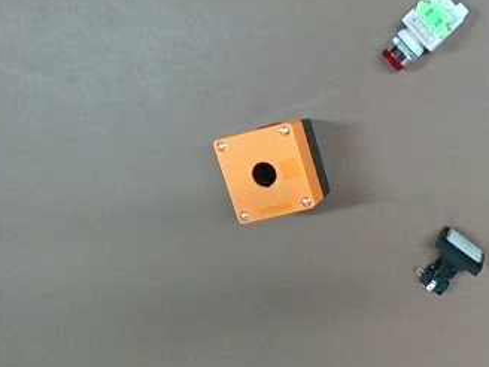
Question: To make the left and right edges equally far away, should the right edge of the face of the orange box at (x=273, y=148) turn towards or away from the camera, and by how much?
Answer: Turn it away from the camera by 19°.

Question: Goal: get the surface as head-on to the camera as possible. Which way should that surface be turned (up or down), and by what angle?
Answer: Turn it up by 7°.

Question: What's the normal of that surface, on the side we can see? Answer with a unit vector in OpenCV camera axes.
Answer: (-0.36, 0.17, -0.92)

